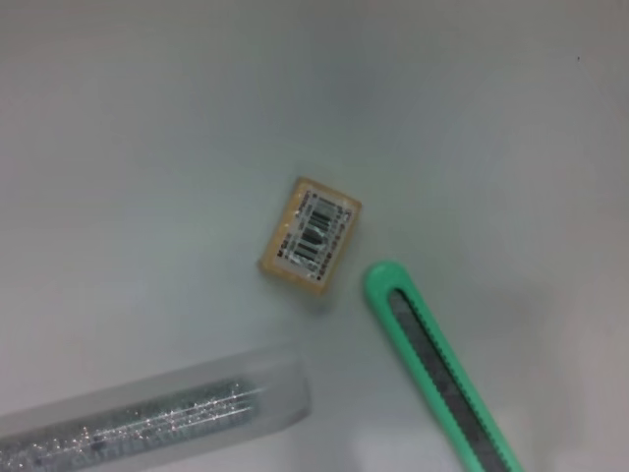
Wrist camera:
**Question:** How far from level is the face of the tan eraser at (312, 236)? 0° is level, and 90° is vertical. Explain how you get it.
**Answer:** Normal (right, down, forward): x=0.10, y=-0.09, z=-0.99
Up: x=0.10, y=-0.08, z=-0.99
Result: 1 degree

